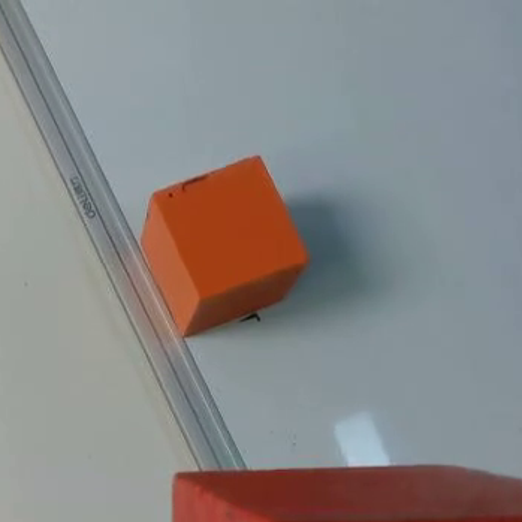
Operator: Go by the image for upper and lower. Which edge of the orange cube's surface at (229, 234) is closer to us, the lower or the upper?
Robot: Lower
